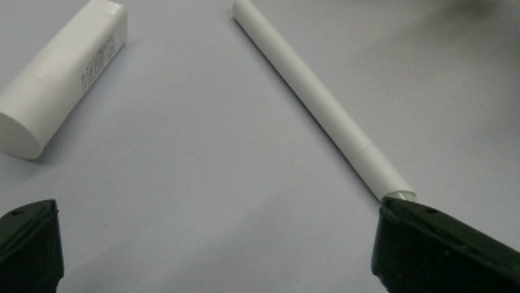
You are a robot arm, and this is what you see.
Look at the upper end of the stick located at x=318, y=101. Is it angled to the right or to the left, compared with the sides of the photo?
to the left
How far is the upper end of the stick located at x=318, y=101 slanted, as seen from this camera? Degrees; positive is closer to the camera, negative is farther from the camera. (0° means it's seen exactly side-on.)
-30
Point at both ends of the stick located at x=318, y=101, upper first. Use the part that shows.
x=234, y=0 and x=405, y=206
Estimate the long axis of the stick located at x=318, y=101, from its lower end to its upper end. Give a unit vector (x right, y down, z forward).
(-0.49, -0.75, 0.45)
